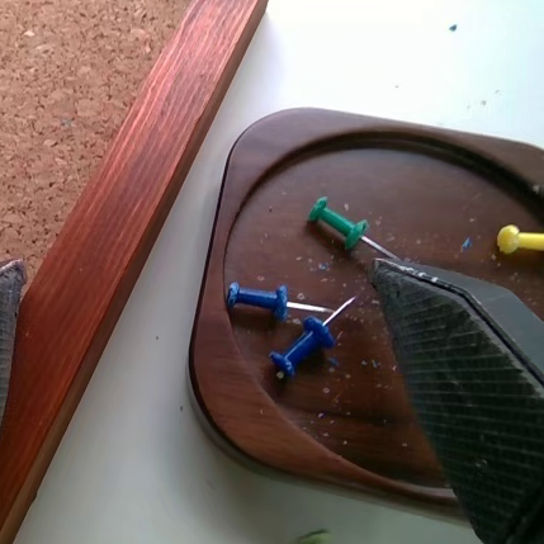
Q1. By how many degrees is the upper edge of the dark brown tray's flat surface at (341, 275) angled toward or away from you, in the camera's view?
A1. away from me by 25°

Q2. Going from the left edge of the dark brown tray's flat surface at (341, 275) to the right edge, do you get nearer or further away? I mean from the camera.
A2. further away

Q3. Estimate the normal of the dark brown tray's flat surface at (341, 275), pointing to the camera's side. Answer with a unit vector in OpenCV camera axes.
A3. (0.25, -0.39, -0.89)

